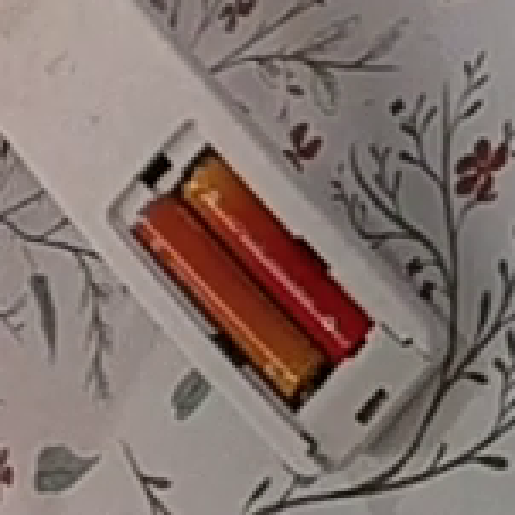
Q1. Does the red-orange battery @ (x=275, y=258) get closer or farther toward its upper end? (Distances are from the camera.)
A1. farther

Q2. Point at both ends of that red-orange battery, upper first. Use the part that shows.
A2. (x=191, y=167) and (x=361, y=347)

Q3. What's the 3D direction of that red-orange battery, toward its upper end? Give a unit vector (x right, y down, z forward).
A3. [-0.69, -0.69, 0.21]

